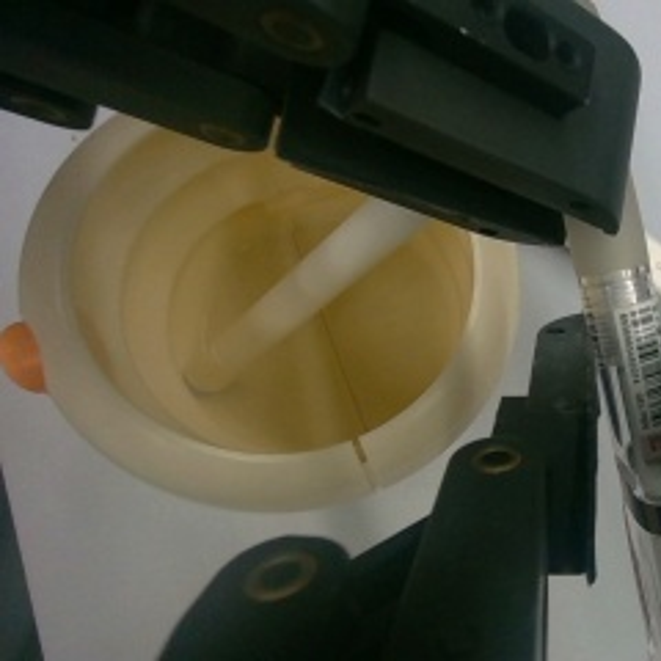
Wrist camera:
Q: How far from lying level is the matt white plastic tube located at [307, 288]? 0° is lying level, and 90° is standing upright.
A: 52 degrees.
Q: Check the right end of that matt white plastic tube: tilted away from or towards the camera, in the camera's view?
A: Towards.
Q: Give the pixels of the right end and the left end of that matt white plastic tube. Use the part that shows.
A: [410, 202] and [191, 386]
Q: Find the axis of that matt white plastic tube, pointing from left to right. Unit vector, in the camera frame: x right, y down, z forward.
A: x=0.47, y=-0.37, z=-0.80
